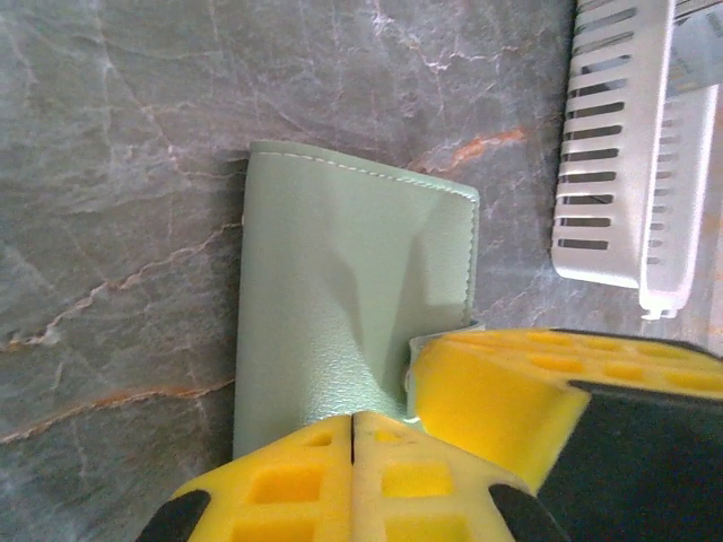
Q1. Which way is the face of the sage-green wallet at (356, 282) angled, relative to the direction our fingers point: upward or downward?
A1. up

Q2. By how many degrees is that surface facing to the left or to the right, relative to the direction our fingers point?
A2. 42 degrees right

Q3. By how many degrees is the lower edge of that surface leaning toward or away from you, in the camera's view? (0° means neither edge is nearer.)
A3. 8 degrees away

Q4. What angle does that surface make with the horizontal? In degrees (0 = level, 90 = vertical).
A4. 4 degrees

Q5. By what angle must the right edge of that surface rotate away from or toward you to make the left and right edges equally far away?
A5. turn it 39 degrees toward me

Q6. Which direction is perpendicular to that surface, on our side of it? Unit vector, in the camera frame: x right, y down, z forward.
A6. x=0.64, y=0.08, z=-0.76

